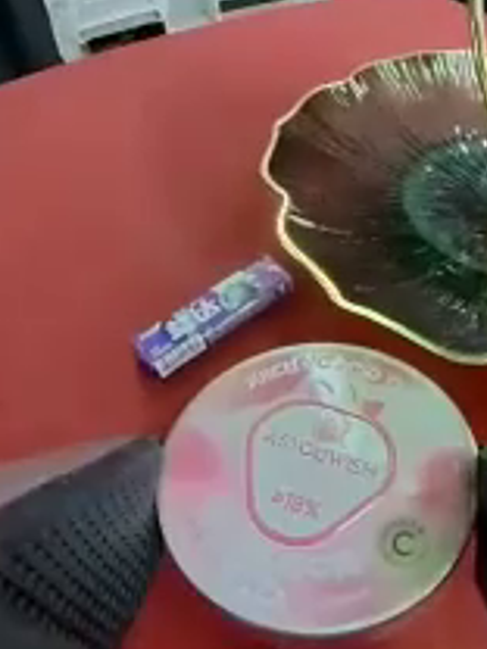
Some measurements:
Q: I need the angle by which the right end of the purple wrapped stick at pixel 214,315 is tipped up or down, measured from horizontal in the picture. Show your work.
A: Ends: right 285,267; left 141,365
Result: 34° up
